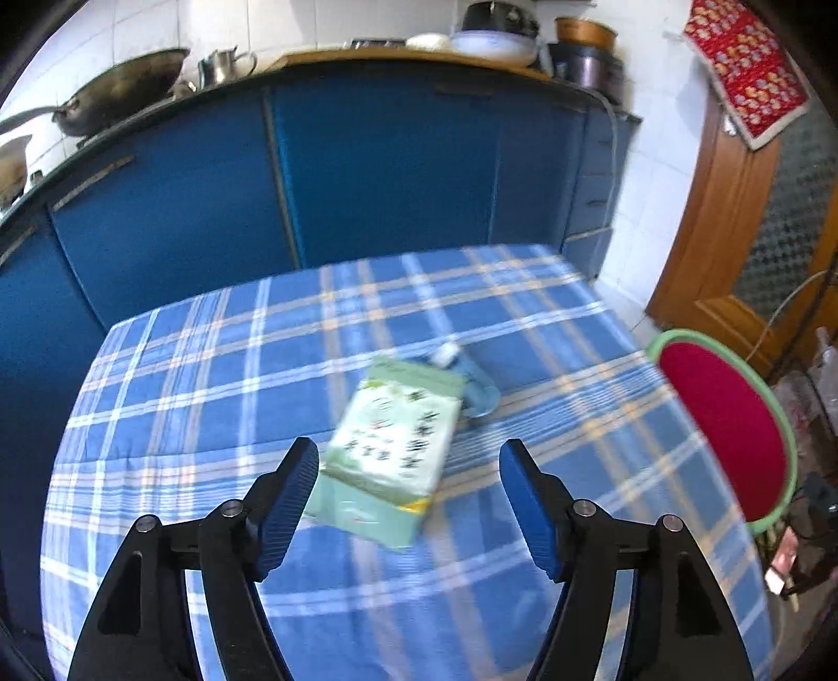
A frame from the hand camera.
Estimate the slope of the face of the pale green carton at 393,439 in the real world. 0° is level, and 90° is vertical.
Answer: 1°
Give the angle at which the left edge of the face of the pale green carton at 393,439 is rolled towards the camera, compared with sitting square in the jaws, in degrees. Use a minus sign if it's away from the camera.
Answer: -2
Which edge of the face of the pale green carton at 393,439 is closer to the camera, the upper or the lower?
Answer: The lower edge
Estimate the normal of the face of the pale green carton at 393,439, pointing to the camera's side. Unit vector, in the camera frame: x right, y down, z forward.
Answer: x=-0.01, y=-0.70, z=-0.71
